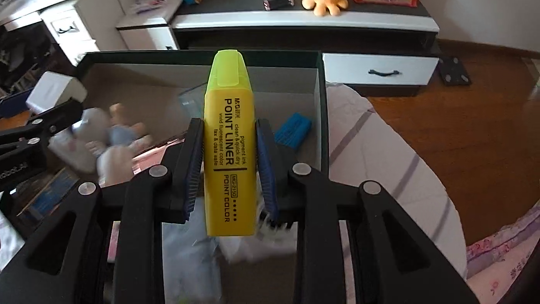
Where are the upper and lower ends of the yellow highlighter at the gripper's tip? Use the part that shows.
[230, 49] and [228, 236]
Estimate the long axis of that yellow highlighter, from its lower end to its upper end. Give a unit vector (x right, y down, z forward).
(-0.05, -0.98, 0.17)
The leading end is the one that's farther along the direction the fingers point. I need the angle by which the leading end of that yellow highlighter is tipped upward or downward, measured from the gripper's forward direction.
up by 45°
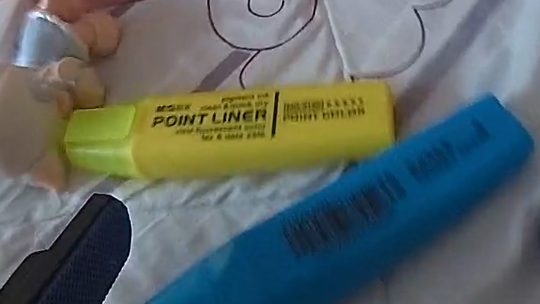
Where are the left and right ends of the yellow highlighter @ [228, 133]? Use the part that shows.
[63, 147] and [394, 113]
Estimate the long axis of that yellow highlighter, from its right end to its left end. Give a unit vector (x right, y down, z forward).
(-0.96, 0.10, 0.26)
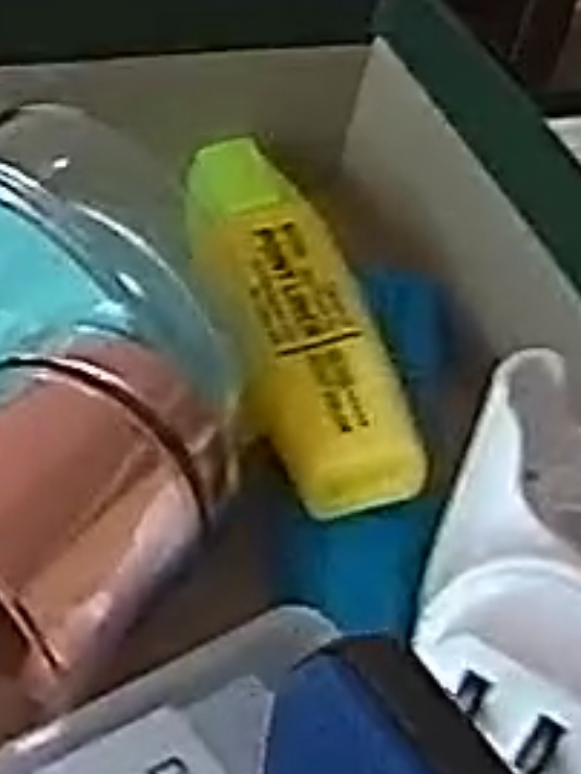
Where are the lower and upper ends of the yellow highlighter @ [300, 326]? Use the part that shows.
[378, 512] and [216, 141]
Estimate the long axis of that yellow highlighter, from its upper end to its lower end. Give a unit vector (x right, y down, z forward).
(0.26, 0.61, -0.75)
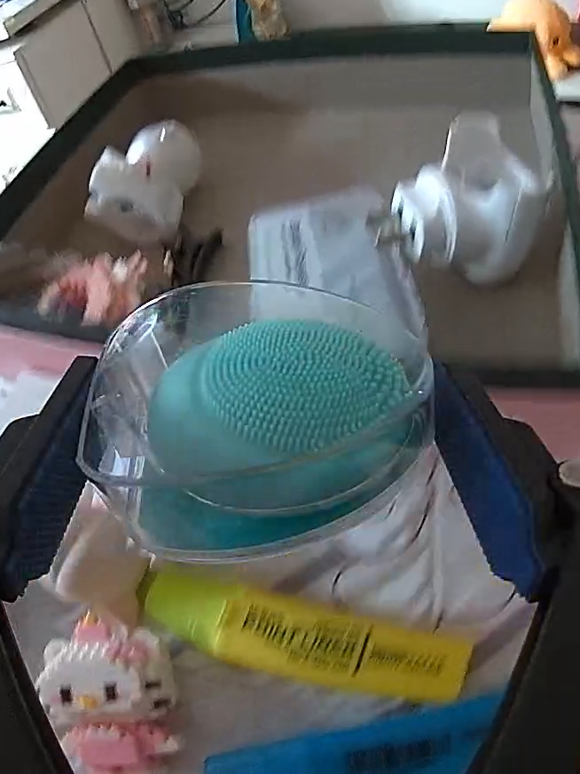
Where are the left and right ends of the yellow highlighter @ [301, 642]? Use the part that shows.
[139, 586] and [469, 673]
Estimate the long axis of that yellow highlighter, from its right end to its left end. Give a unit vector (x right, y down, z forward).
(-0.93, -0.16, 0.32)
